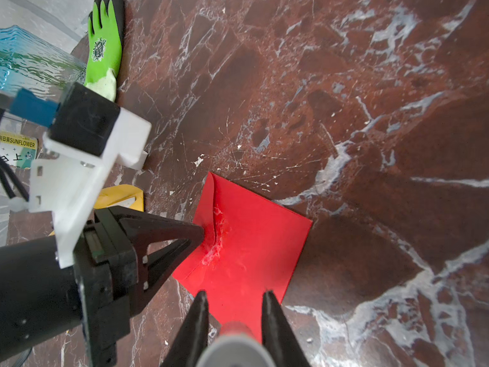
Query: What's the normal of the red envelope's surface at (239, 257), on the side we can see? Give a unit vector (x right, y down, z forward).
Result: (-0.48, -0.16, -0.86)
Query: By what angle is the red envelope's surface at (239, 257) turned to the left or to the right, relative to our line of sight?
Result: 30 degrees left
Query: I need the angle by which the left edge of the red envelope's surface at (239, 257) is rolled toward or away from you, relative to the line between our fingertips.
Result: 31 degrees away
